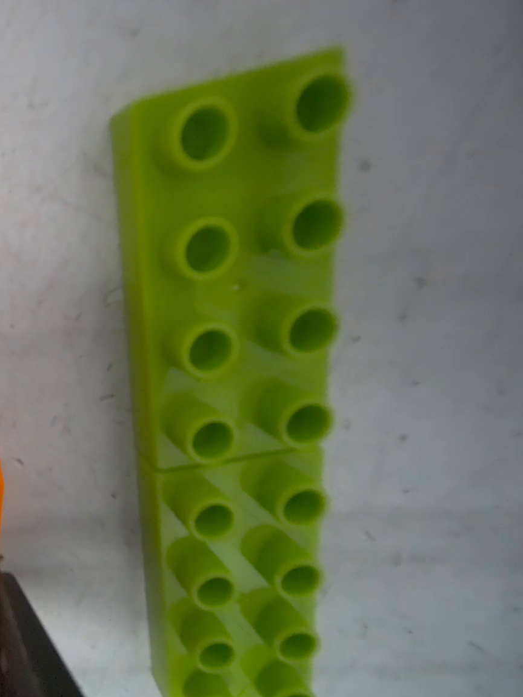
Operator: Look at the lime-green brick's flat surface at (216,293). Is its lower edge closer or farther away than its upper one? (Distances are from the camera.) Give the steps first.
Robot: Normal (right, down, forward): (0.56, 0.26, -0.79)
Result: Farther away
